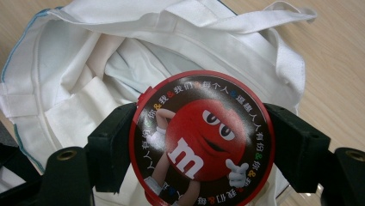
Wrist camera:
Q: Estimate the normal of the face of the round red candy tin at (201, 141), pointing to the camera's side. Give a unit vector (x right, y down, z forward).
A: (0.02, -0.03, -1.00)
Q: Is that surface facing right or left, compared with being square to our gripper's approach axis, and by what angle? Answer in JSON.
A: {"direction": "right", "degrees": 1}
